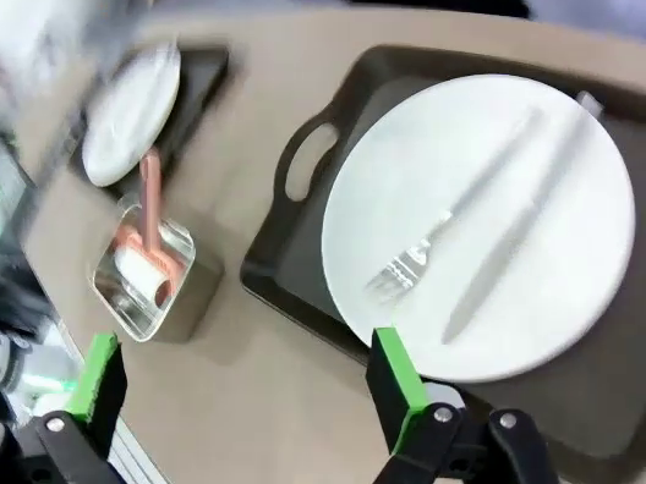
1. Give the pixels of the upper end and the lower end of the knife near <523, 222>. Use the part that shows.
<592, 96> and <440, 340>
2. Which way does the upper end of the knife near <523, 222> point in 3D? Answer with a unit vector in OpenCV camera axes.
x=0.59, y=-0.81, z=-0.08
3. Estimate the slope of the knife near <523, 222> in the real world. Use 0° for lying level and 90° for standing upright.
2 degrees
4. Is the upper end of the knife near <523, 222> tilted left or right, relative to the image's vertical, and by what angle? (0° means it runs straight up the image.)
32 degrees right
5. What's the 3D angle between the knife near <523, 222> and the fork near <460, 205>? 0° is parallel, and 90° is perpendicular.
6 degrees
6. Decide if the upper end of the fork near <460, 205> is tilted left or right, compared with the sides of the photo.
right
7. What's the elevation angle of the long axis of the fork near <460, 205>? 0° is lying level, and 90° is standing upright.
0 degrees
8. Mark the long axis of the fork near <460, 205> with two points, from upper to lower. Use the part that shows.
<535, 107> and <378, 299>
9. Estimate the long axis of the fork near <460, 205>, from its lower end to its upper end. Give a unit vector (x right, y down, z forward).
x=0.66, y=-0.74, z=-0.09
